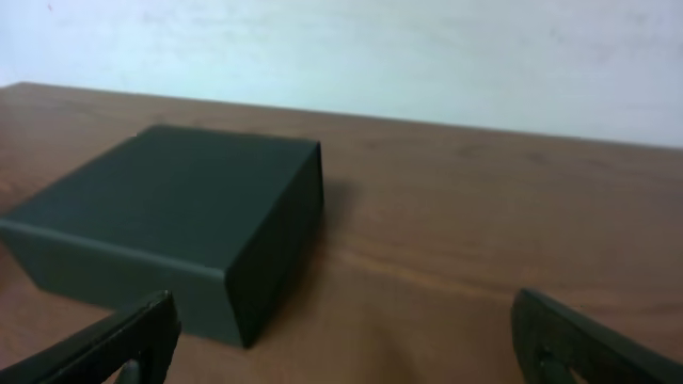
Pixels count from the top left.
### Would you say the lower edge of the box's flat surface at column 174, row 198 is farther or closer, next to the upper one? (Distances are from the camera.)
Closer

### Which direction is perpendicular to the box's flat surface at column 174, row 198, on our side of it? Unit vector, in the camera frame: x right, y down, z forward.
(-0.02, -0.81, -0.59)

